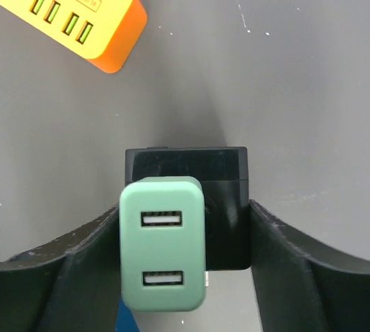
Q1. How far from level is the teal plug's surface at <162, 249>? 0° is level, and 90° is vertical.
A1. 11°

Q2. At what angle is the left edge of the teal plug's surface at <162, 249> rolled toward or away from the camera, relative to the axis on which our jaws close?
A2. 2° toward the camera

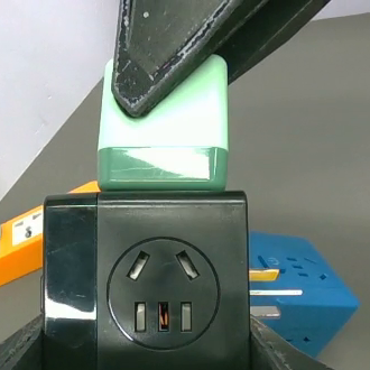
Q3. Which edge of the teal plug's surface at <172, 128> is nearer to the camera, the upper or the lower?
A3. the lower edge

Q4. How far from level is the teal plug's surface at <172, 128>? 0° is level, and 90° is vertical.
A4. 33°

